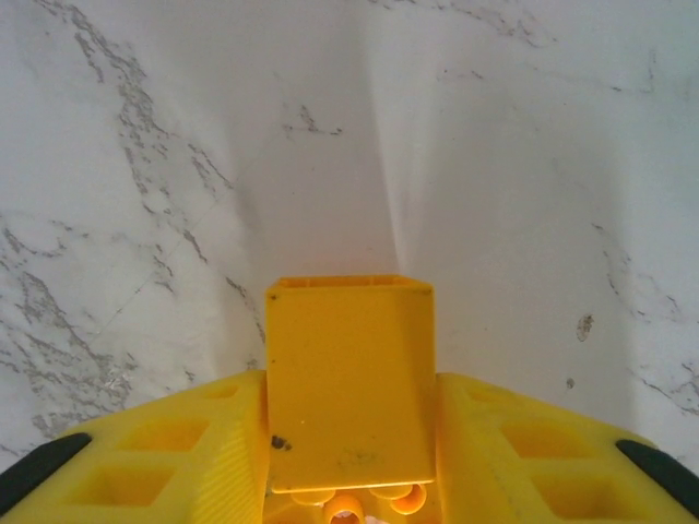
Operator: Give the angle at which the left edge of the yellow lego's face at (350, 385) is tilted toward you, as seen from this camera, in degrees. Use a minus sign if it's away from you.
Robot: 4
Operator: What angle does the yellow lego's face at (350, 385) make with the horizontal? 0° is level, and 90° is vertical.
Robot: 2°
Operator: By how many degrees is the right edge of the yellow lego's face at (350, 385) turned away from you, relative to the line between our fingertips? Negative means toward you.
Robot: 5
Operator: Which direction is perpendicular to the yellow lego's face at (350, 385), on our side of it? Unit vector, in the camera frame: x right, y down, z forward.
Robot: (0.07, 0.00, -1.00)
